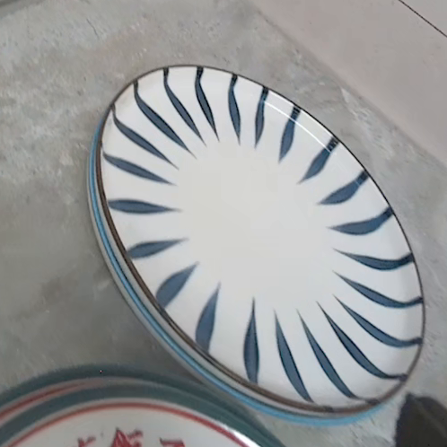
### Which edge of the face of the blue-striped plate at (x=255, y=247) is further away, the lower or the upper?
upper

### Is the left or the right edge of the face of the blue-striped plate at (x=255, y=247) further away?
right

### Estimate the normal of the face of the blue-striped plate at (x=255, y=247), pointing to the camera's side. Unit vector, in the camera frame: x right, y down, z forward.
[0.50, -0.53, -0.68]

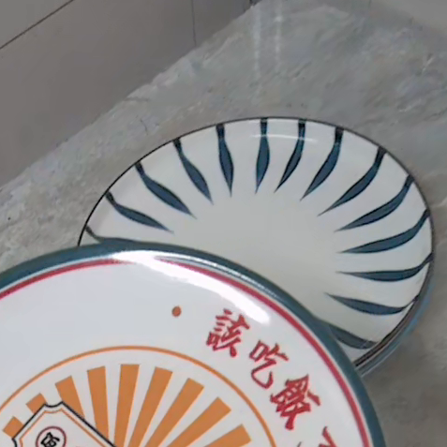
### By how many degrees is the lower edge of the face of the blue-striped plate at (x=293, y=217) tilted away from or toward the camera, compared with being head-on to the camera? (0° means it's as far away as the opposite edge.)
toward by 48 deg

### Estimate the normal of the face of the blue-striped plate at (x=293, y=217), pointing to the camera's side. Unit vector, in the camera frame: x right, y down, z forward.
[-0.07, -0.74, -0.67]

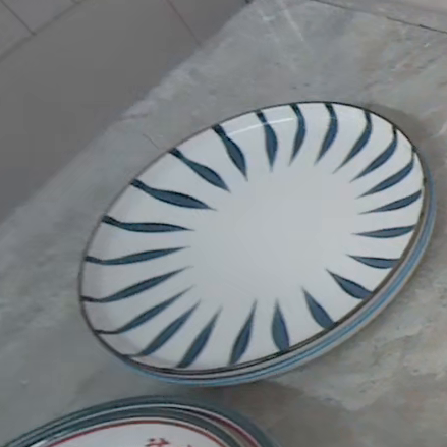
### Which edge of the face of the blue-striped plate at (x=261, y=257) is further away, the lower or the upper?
upper

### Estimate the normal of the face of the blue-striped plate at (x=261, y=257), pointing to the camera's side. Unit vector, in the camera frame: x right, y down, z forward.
[-0.47, -0.60, -0.65]

